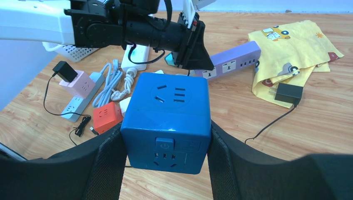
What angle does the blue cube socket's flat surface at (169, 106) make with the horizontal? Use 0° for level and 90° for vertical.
17°
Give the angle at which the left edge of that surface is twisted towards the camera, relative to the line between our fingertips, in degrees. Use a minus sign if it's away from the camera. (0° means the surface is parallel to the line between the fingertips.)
3
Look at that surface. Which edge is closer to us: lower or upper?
lower
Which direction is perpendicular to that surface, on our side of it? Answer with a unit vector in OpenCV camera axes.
x=0.05, y=-0.66, z=-0.75
